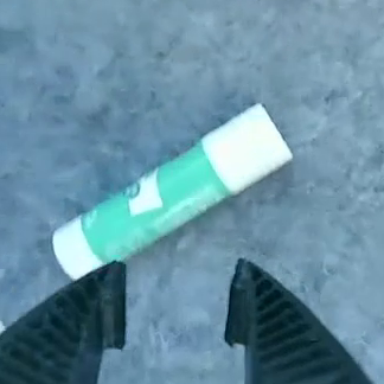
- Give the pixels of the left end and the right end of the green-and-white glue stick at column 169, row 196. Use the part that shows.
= column 58, row 261 and column 278, row 132
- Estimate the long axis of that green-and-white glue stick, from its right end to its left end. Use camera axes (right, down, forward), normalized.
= (-0.85, 0.50, 0.17)
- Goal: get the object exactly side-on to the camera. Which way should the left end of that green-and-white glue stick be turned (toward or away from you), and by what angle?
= Turn it 13 degrees toward me
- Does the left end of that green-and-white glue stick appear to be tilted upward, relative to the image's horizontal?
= No
